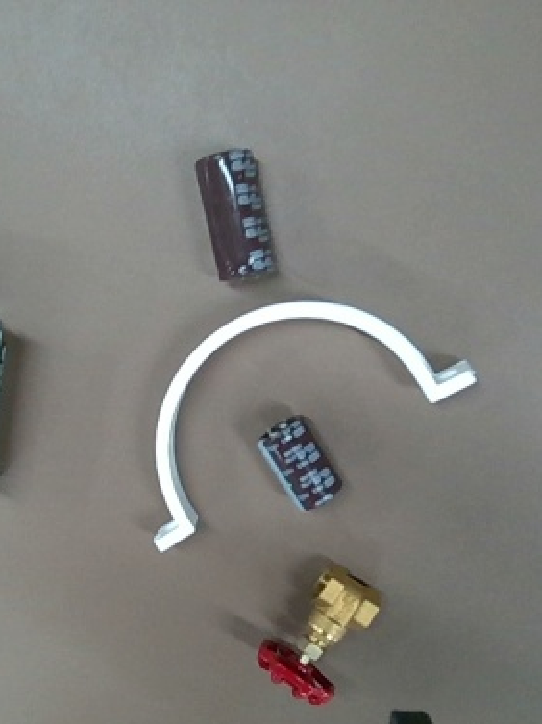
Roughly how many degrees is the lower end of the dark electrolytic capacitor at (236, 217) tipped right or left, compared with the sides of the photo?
Right by 10°

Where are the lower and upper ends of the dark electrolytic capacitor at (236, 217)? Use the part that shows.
(247, 280) and (224, 151)

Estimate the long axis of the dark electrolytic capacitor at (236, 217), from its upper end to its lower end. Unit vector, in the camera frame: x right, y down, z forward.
(0.18, 0.98, 0.11)

